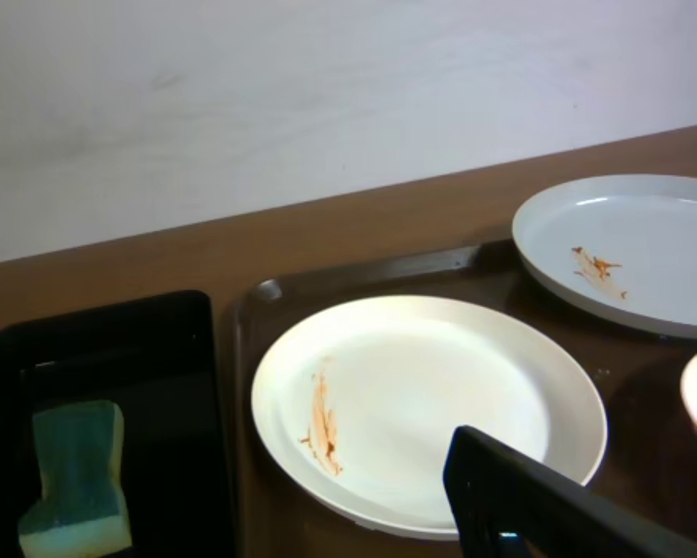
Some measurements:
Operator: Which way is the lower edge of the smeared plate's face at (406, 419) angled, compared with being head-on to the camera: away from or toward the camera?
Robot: Toward.
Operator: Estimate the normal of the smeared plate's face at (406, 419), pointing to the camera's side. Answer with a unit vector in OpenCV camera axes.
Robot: (-0.06, -0.84, -0.54)
